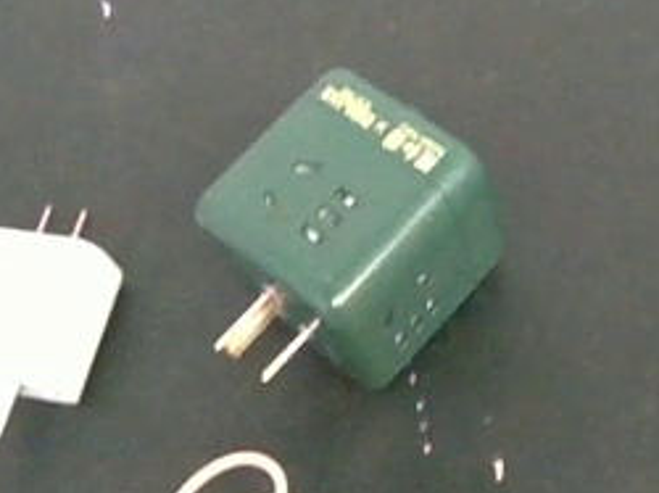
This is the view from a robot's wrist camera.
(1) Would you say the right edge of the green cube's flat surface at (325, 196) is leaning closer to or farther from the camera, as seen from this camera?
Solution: Closer.
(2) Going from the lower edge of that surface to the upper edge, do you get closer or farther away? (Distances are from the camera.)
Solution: Farther away.
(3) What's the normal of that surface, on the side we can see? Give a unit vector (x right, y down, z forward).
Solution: [-0.23, -0.45, -0.86]
